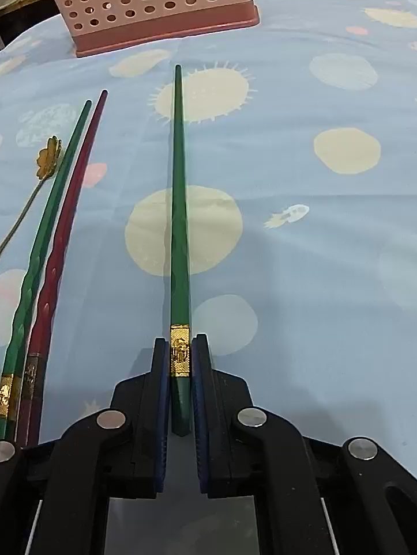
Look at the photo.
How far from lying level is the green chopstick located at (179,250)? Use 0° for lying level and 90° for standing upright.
2°
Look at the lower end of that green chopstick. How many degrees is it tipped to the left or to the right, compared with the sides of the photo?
1° to the right
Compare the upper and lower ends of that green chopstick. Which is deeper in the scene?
the upper end
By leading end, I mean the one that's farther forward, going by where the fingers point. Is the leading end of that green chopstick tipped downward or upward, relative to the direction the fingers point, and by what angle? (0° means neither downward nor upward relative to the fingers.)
41° upward
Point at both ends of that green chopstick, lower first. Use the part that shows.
(181,435) and (178,65)
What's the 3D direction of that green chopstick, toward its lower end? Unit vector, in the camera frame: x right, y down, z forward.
x=0.05, y=0.85, z=-0.53
